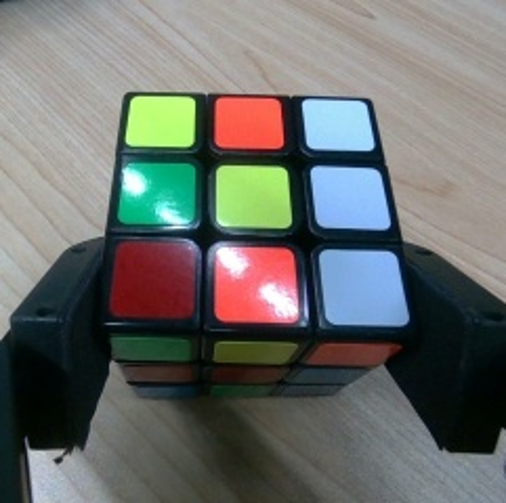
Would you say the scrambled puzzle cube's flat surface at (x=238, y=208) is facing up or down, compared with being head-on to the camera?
Up
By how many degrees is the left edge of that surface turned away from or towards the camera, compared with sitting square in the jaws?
0 degrees
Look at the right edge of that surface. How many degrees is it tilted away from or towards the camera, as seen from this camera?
5 degrees away
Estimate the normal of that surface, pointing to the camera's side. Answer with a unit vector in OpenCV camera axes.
x=0.11, y=-0.44, z=-0.89
